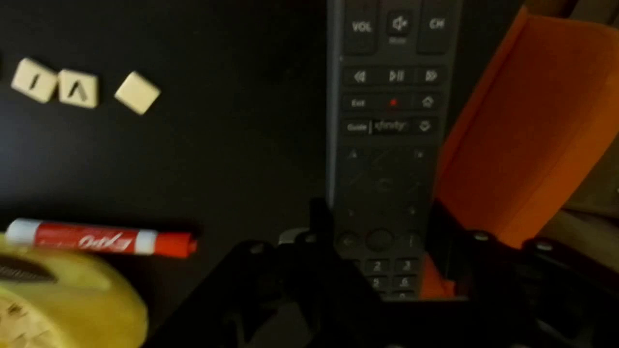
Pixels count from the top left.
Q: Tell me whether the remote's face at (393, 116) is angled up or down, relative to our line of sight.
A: Down.
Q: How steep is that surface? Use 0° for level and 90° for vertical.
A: 11°.
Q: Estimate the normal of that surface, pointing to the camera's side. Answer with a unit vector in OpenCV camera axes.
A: x=0.03, y=0.35, z=-0.93
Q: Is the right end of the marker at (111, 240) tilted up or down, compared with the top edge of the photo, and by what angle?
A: 5° down.
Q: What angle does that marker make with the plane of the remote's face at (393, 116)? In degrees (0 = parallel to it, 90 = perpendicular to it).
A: 7°.
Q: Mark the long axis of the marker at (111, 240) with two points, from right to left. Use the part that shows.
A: (197, 247) and (6, 230)
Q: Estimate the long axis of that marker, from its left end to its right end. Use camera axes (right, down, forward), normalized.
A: x=0.97, y=0.14, z=0.21
